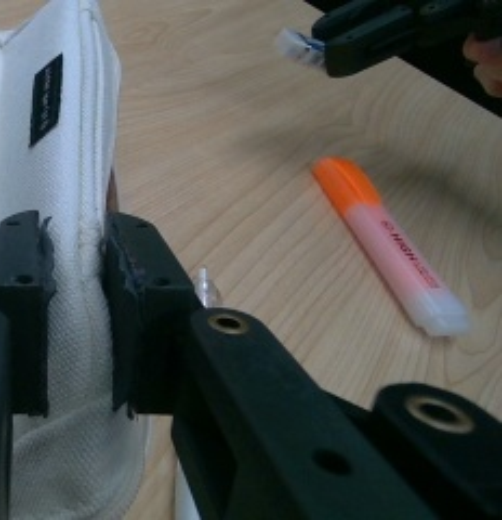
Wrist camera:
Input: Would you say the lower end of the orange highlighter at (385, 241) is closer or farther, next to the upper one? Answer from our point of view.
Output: Closer.
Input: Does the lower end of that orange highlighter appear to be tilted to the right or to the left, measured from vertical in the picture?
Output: Right.
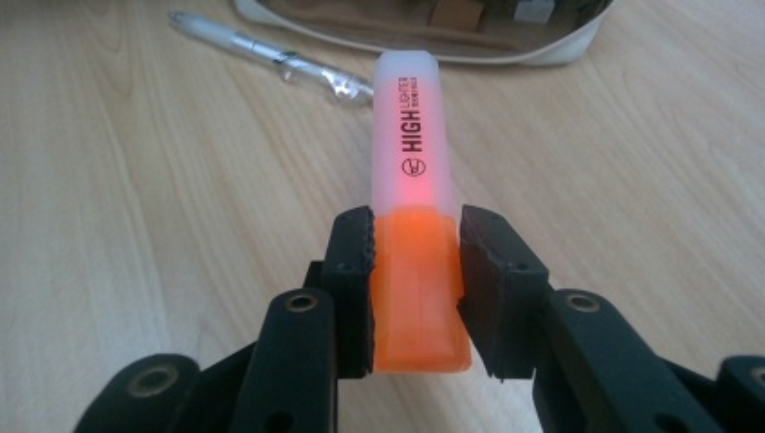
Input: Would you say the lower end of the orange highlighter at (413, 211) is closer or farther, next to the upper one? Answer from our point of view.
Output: Closer.
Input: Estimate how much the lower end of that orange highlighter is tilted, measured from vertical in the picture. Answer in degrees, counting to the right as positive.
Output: 3
